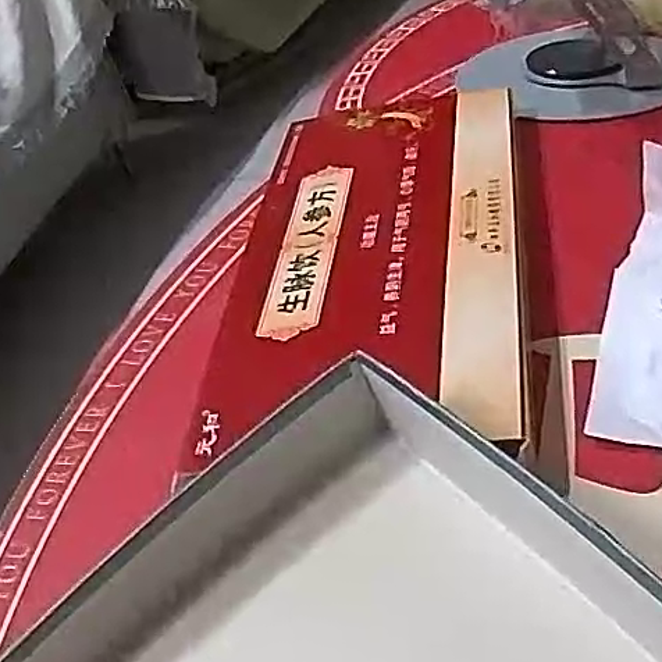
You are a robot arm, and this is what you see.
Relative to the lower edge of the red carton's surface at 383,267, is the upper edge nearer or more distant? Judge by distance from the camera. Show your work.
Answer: Normal (right, down, forward): (-0.29, -0.74, -0.61)
Result: More distant.
